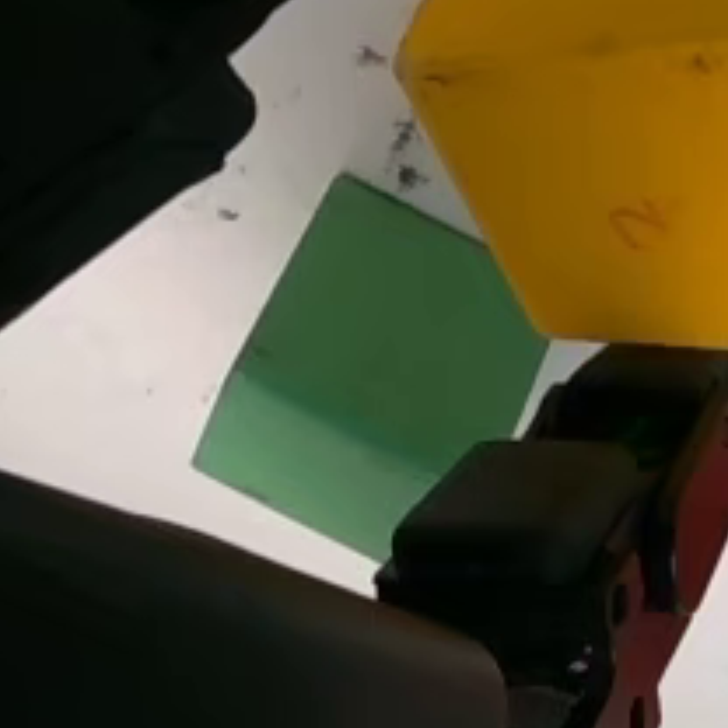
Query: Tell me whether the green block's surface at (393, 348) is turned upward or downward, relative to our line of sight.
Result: Up
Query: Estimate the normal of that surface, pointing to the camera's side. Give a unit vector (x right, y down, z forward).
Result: x=0.24, y=-0.44, z=-0.87
